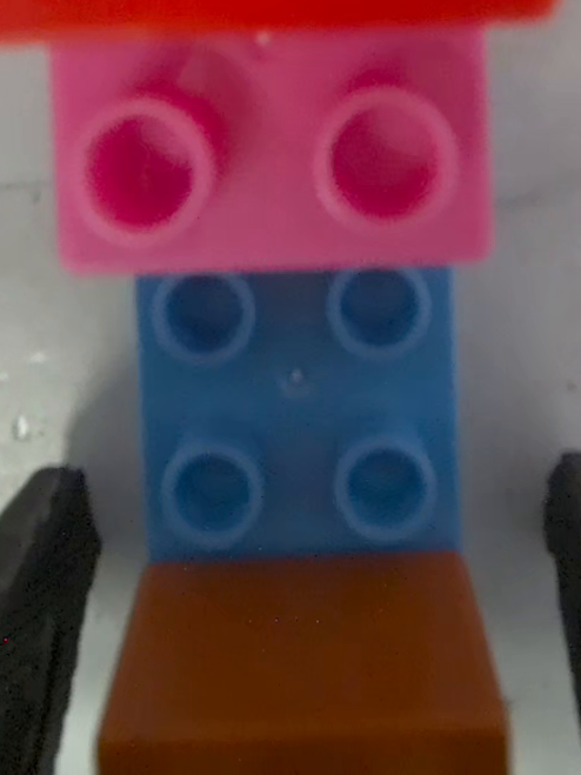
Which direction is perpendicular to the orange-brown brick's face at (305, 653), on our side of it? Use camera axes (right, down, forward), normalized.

[-0.04, -0.89, -0.45]

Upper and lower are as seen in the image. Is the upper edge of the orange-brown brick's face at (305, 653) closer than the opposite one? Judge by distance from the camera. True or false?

False

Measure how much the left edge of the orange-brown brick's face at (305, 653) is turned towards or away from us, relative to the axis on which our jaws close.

2 deg away from us

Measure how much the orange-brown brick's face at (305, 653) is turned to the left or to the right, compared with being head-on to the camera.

3 deg to the left

